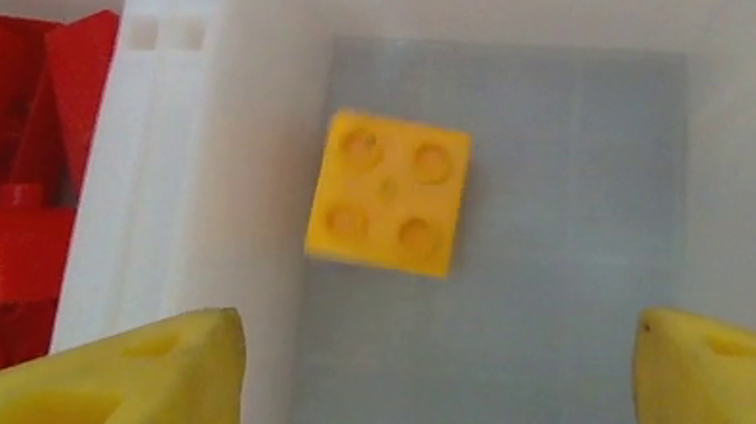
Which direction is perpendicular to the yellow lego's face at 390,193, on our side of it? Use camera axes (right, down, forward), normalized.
(-0.04, -0.11, -0.99)
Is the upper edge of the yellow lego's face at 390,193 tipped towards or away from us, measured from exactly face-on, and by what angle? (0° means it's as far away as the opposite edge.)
away from us by 7 deg
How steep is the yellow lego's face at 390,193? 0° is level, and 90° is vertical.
9 deg
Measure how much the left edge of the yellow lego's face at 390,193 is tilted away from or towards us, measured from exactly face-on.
away from us by 2 deg
